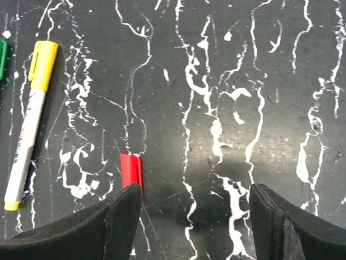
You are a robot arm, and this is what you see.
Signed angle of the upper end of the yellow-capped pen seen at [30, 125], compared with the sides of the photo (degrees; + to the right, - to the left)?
12

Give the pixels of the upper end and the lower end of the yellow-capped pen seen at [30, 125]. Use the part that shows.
[48, 39] and [12, 210]

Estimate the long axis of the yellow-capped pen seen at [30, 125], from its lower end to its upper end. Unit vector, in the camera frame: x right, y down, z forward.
[0.21, -0.97, 0.09]

